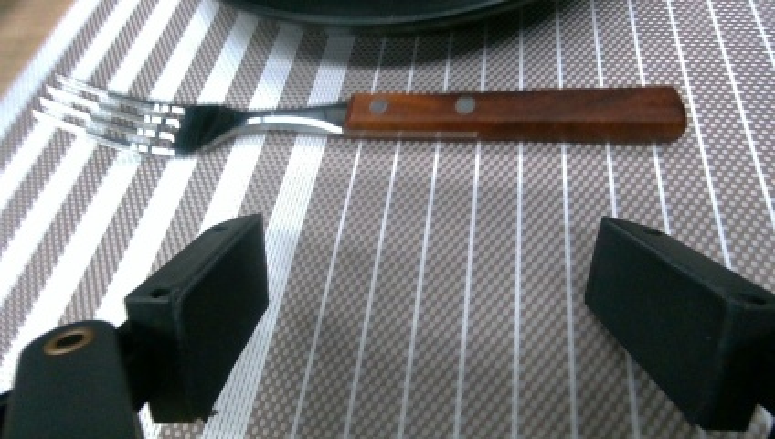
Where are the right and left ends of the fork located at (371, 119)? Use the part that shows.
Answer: (687, 111) and (38, 129)
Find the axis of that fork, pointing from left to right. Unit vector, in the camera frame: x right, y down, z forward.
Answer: x=0.97, y=0.03, z=-0.23
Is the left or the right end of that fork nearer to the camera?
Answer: right
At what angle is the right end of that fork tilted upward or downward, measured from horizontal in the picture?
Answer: up by 2 degrees
